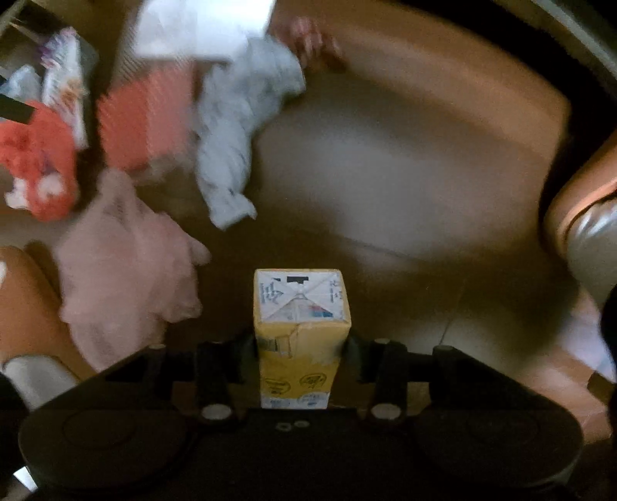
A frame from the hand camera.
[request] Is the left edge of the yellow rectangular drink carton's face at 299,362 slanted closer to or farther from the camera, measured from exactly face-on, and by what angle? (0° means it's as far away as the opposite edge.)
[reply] closer to the camera by 4°
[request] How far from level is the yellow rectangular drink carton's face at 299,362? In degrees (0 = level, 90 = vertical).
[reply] 23°
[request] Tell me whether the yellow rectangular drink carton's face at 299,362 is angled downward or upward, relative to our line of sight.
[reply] downward
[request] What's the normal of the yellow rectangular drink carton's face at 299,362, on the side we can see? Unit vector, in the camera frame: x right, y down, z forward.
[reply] x=0.07, y=0.50, z=-0.86
